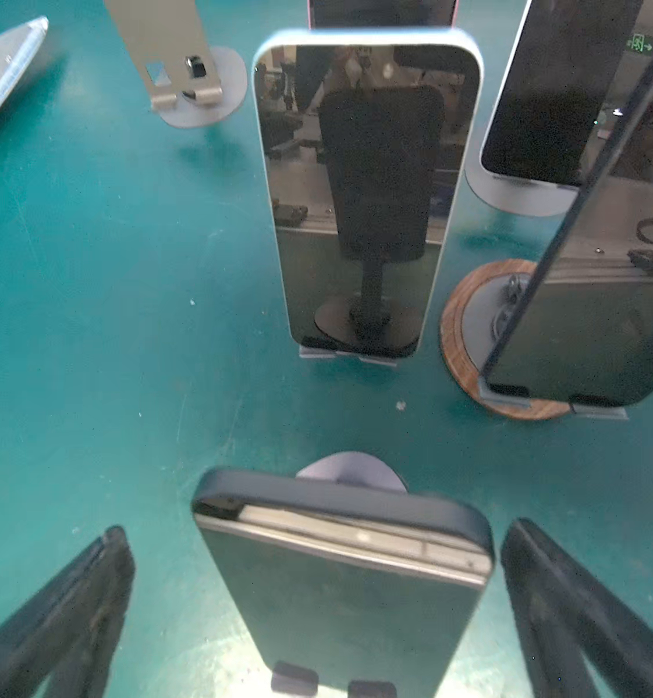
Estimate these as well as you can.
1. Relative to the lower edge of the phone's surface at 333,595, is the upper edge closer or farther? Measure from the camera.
Closer
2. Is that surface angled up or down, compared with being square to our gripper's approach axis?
Down
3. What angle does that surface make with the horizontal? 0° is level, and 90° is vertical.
57 deg
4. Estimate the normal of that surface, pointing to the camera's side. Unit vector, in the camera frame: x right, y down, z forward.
x=-0.16, y=0.67, z=-0.72
